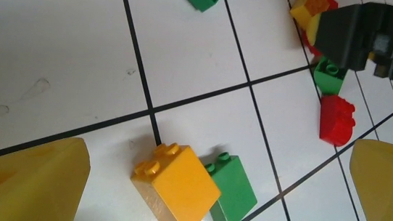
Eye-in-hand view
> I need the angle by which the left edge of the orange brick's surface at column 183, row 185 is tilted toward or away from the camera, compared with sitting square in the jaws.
36 degrees toward the camera
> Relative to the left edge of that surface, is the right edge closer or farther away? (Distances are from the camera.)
farther away
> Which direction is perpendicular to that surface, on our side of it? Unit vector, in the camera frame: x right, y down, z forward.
(0.53, -0.08, -0.84)
